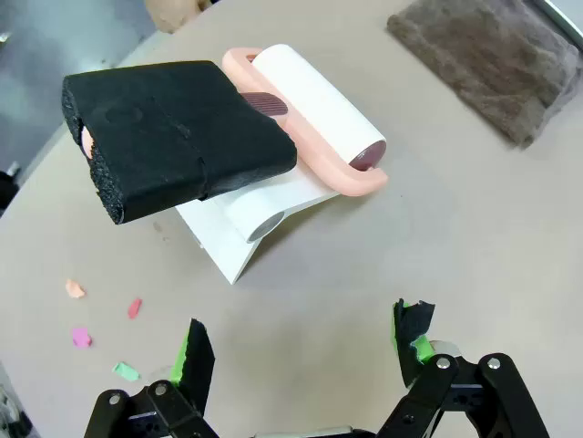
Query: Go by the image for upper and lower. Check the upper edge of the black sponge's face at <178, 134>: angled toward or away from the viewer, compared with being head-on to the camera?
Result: away
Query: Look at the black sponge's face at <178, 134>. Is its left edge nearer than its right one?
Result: yep
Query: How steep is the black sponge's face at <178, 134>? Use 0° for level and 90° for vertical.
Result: 45 degrees
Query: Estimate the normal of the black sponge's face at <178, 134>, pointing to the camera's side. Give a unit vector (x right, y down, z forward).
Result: [0.47, -0.54, -0.70]
